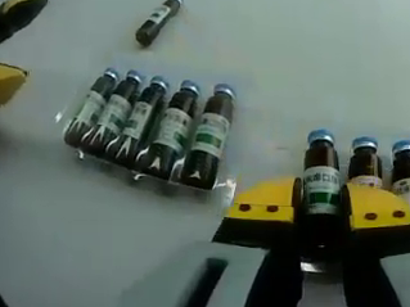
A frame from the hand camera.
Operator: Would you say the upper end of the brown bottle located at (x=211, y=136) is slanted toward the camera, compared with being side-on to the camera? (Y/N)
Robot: N
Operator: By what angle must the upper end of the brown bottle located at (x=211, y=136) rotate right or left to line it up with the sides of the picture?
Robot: Turn it 17° left.
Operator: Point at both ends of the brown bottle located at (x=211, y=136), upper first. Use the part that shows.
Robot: (x=228, y=85) and (x=196, y=188)
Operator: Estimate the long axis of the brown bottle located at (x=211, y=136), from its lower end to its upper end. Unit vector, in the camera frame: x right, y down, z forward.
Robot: x=0.28, y=-0.86, z=0.44
